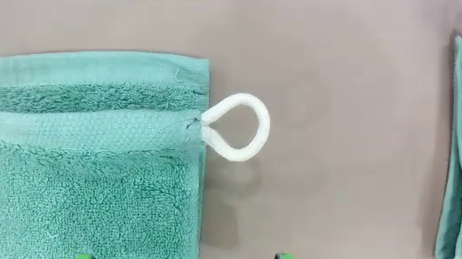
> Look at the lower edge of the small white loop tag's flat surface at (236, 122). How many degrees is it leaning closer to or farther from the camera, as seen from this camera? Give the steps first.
Normal (right, down, forward): (0.20, 0.04, -0.98)
Result: farther from the camera by 1°
